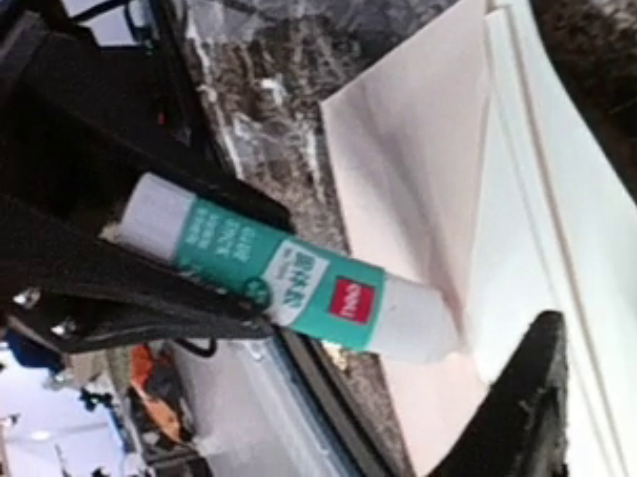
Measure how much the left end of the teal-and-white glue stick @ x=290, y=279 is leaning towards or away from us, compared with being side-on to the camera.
4 deg towards
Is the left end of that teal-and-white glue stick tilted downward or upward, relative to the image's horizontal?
up
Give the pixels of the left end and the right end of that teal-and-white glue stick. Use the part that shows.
x=129, y=200 and x=458, y=342
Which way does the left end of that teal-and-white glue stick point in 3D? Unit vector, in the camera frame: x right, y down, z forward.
(-0.92, -0.38, -0.09)
